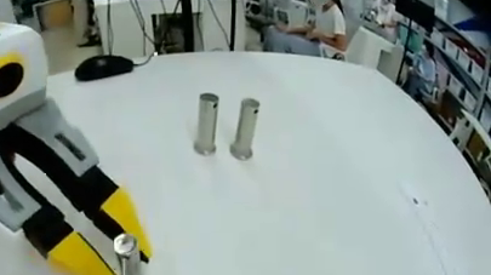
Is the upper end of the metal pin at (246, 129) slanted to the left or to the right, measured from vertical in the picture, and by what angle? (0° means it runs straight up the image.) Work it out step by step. Ends: upper (251, 98); lower (239, 159)
Result: To the right by 11°
